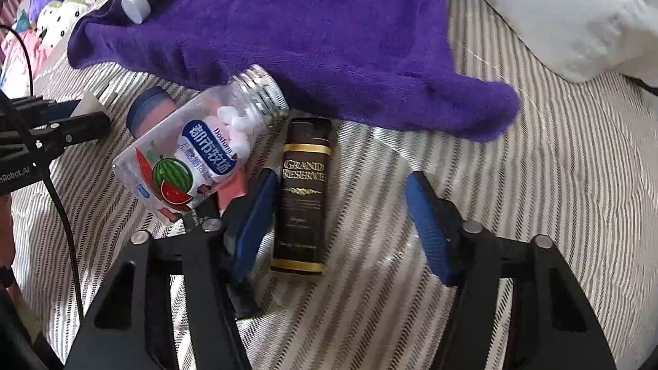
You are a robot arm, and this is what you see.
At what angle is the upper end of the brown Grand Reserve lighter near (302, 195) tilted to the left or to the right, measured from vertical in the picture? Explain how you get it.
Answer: Ends: upper (309, 117); lower (297, 273)
Result: right by 4°
